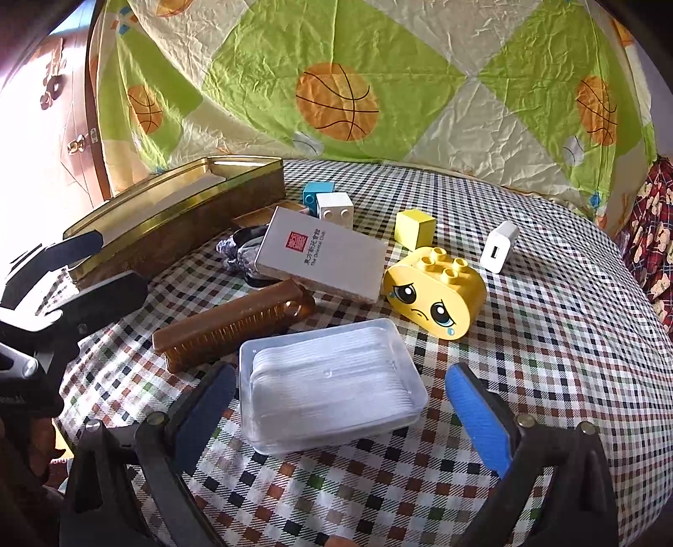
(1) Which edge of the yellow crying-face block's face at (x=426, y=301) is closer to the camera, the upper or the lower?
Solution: upper
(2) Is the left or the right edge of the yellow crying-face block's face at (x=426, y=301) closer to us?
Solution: right
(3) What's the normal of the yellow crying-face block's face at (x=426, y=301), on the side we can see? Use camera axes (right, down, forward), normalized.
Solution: (-0.72, 0.36, -0.60)
